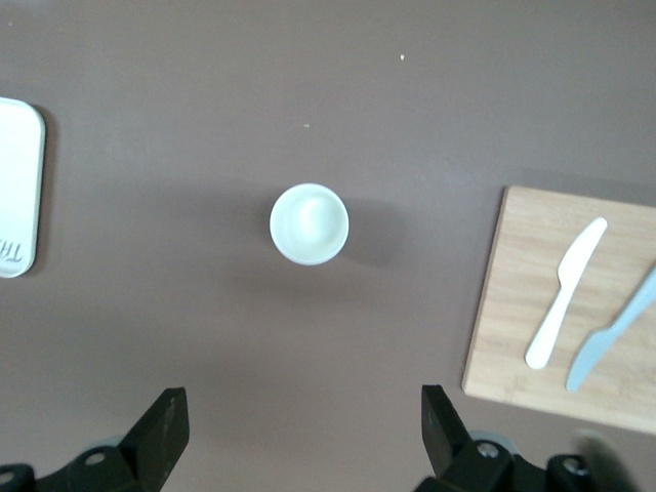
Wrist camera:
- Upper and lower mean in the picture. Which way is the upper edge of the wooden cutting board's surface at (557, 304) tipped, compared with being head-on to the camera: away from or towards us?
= towards us
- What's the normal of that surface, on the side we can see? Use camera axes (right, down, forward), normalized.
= x=-0.13, y=0.11, z=-0.99
